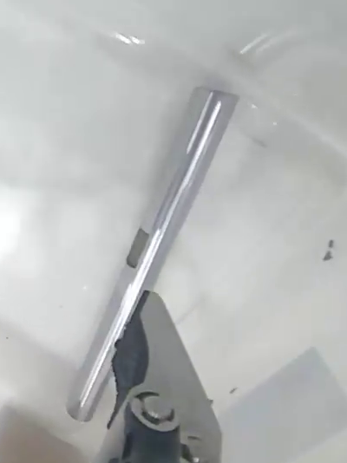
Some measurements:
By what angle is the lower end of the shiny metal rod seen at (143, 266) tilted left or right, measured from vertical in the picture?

25° left.

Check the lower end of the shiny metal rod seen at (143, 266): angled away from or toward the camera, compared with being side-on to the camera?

Away.

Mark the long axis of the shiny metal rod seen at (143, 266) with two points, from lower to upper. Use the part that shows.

(70, 416) and (222, 91)

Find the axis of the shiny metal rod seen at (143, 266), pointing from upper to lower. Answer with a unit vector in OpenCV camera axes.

(-0.36, 0.89, 0.27)

